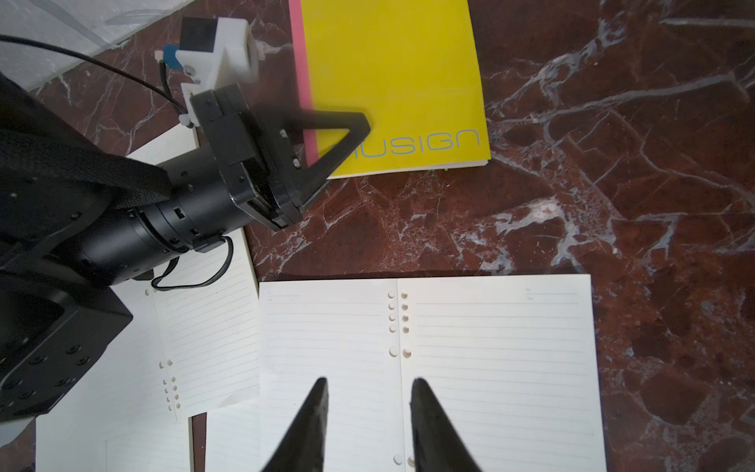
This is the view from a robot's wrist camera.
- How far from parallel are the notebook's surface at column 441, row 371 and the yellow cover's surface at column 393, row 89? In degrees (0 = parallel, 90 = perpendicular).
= 19 degrees
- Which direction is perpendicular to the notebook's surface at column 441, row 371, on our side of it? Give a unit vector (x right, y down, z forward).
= x=-0.27, y=-0.06, z=-0.96
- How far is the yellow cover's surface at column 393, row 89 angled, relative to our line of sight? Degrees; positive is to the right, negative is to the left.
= 8
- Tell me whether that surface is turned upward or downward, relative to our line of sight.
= Up
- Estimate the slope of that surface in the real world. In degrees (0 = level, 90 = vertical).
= 19 degrees
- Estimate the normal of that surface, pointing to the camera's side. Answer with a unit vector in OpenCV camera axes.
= x=0.06, y=-0.08, z=-0.99
